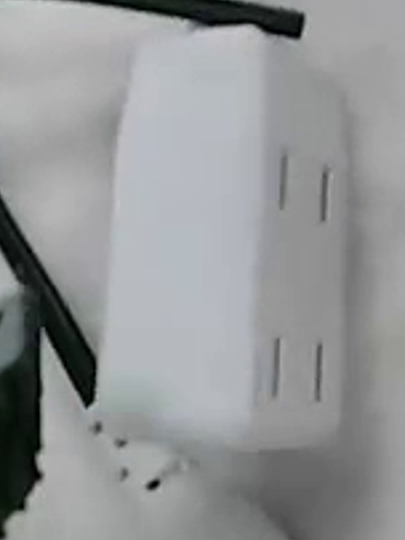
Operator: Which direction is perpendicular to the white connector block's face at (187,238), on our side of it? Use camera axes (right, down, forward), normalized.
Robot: [-0.43, -0.05, -0.90]
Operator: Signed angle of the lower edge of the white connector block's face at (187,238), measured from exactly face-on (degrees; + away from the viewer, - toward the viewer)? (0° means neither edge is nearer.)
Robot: -4
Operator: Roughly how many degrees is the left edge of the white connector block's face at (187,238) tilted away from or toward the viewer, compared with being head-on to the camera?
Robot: Away from the viewer by 26 deg
